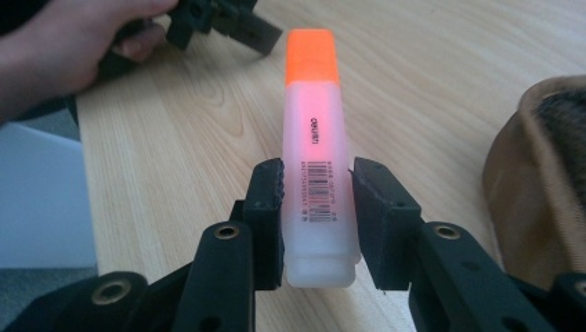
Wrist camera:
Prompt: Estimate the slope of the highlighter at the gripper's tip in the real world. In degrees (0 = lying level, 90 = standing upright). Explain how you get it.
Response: Ends: upper (310, 28); lower (320, 287)
Axis, lower to upper (right, down, forward): (0.00, -0.89, 0.45)
Up: (-0.12, -0.61, -0.78)
Result: 11 degrees.

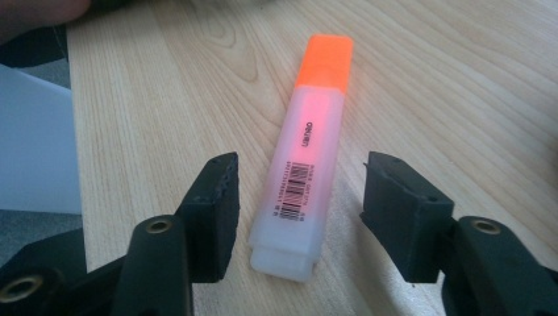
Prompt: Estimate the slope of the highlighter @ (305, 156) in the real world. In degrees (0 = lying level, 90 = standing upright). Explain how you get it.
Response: Ends: lower (277, 276); upper (332, 34)
Axis, upper to lower (right, down, forward): (-0.23, 0.85, -0.48)
Up: (-0.09, -0.54, -0.83)
Result: 2 degrees.

